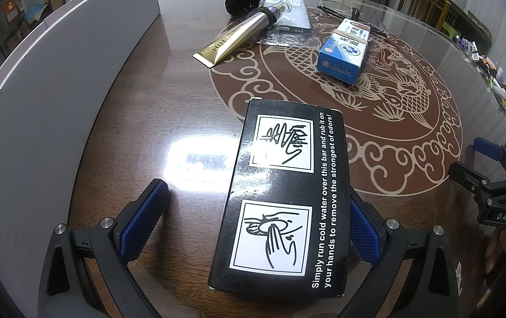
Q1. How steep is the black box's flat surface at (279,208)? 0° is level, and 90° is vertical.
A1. 1°

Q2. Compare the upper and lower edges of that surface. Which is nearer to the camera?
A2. The lower edge

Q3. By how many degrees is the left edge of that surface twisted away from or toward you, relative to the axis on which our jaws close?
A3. Away from me by 2°

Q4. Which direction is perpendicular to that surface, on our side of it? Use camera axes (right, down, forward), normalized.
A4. [0.00, -0.43, -0.90]

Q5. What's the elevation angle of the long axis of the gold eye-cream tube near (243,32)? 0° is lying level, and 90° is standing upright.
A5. 17°

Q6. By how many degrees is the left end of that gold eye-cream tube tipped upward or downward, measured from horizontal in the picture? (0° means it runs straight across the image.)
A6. Downward by 34°

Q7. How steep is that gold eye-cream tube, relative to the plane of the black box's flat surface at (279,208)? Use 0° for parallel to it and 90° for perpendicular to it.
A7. 16°

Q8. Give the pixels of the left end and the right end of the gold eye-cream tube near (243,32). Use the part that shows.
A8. (199,64) and (289,3)

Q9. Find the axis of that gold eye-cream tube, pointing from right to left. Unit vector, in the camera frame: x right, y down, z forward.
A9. [-0.74, 0.67, -0.01]

